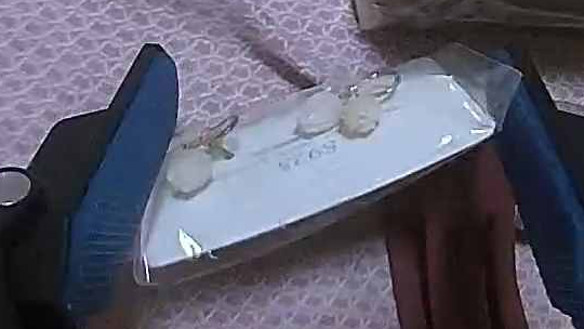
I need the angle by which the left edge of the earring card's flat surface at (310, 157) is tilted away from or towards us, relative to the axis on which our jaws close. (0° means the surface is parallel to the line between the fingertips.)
Away by 5 degrees
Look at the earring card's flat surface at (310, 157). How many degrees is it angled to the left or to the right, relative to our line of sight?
Left by 6 degrees
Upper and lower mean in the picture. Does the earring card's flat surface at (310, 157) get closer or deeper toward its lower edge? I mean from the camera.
Closer
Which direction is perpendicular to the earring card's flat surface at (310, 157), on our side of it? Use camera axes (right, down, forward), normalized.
(-0.11, -0.44, -0.89)
